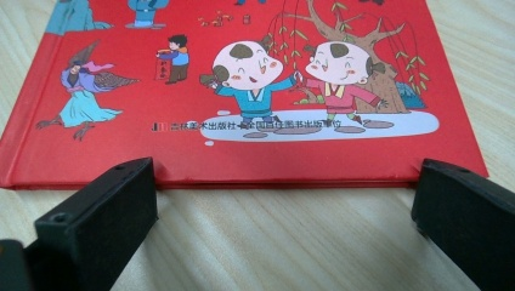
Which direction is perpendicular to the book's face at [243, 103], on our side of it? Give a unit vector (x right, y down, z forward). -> (-0.03, -0.42, -0.91)
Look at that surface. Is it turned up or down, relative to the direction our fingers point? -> Up.
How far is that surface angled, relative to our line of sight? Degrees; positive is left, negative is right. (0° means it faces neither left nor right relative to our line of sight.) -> 5
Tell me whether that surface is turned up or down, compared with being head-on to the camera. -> Up.
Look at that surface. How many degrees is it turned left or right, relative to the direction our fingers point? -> 3° left.
